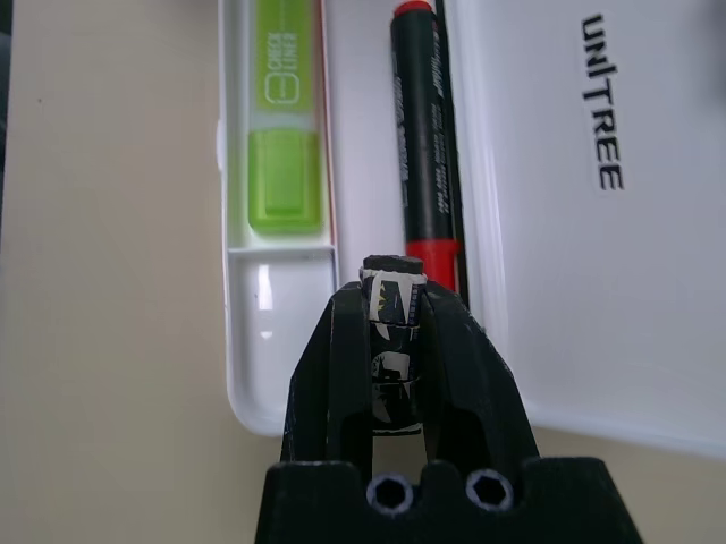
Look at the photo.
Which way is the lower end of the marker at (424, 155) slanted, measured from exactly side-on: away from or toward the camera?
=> Toward
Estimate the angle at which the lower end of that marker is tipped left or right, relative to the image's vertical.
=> Right by 4°
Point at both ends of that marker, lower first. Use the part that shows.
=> (434, 291) and (412, 0)
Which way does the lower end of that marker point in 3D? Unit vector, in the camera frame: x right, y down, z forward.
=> [0.05, 0.99, -0.09]
